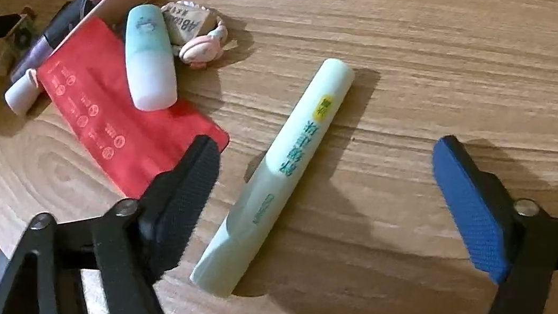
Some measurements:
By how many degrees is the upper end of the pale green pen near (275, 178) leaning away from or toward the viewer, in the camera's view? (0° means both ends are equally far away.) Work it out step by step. Ends: upper (343, 61); lower (206, 293)
Axis, lower to upper (right, down, forward): (0.50, -0.84, 0.23)
Result: Away by 11 degrees.
